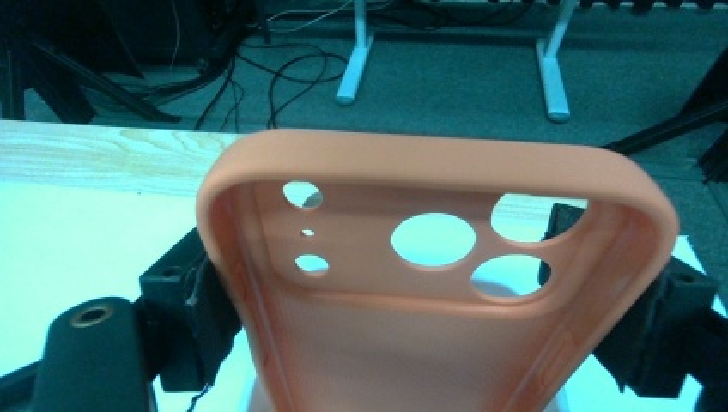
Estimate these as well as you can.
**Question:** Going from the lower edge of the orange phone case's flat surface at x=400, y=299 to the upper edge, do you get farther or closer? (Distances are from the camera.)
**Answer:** closer

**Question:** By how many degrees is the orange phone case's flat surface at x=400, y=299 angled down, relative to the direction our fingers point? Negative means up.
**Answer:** 17

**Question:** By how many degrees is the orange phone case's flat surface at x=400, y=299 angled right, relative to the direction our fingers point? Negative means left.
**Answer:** -6

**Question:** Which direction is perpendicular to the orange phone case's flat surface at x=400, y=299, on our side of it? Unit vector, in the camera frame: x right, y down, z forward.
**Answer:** (-0.09, 0.57, -0.81)

